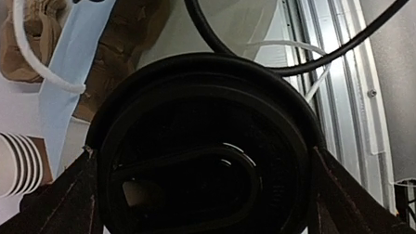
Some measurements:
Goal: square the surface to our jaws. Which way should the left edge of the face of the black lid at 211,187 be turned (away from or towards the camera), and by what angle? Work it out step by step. Normal (right, down, forward): [-0.02, 0.15, -0.99]
Line between the fingertips: [1.00, 0.00, 0.00]
Result: turn it towards the camera by 1 degree
